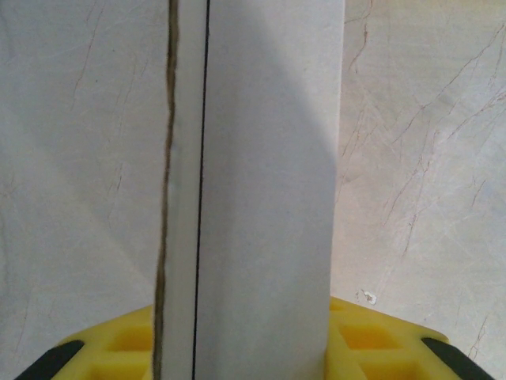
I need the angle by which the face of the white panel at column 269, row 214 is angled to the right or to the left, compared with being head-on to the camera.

To the right by 5 deg

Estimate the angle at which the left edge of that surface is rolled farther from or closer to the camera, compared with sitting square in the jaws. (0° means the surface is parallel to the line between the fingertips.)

Closer to the camera by 1 deg

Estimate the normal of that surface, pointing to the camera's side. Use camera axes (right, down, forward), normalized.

(0.03, 0.00, -1.00)

